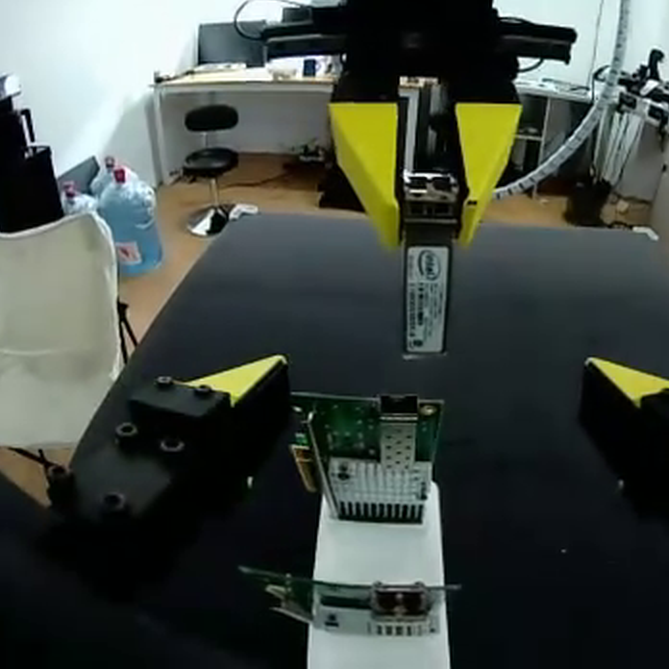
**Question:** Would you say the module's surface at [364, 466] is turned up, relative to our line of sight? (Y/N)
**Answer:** N

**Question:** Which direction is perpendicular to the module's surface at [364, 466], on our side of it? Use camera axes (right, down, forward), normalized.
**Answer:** (-0.15, 0.62, -0.77)

